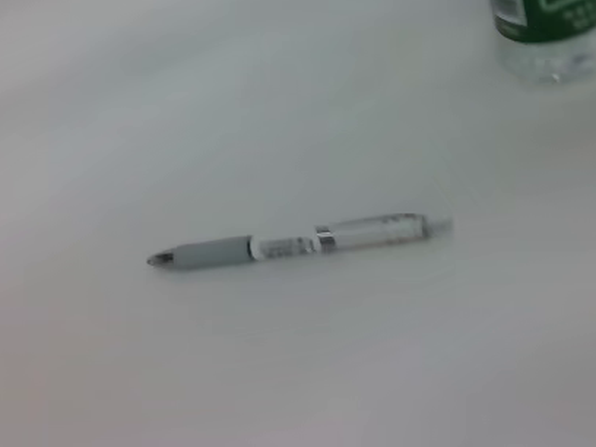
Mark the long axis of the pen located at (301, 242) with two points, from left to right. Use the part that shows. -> (148, 264) and (450, 221)
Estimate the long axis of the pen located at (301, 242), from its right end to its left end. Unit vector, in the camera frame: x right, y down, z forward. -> [-0.95, 0.13, 0.29]
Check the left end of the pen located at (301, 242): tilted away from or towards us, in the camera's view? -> Away from us
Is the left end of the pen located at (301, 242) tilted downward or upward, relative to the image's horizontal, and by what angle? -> Downward by 8 deg
